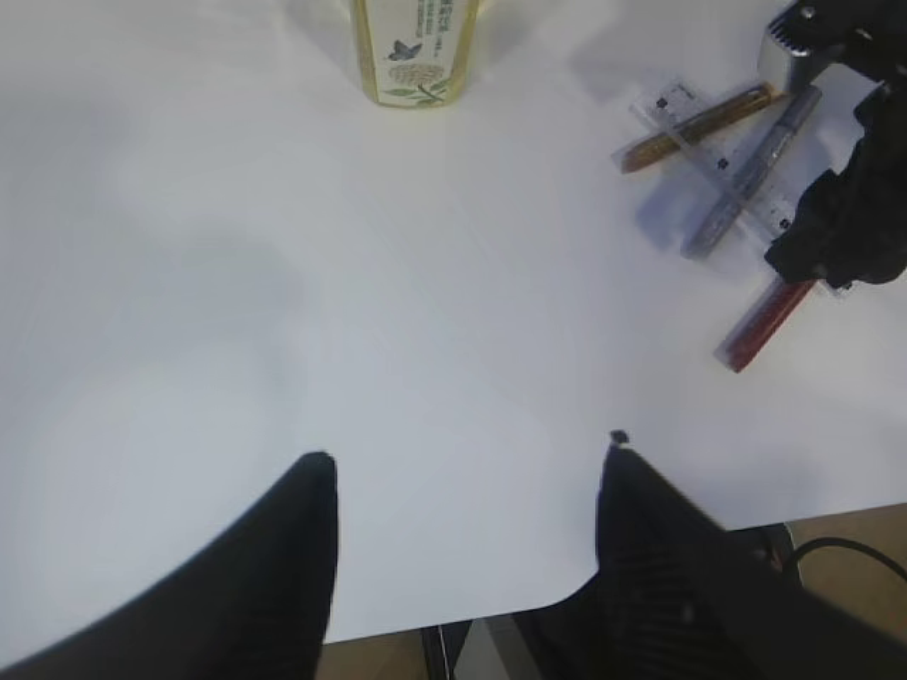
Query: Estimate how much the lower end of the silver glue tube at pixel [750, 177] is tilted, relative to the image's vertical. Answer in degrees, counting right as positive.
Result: -36
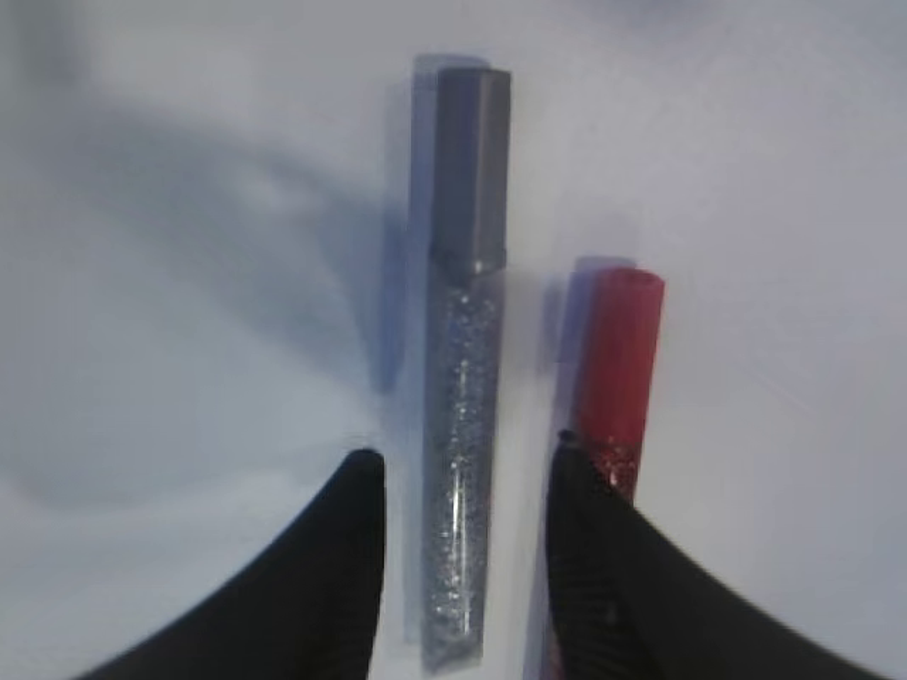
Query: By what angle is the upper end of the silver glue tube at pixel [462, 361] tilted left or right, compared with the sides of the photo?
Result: right by 3°
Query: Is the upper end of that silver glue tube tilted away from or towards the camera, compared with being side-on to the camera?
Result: towards
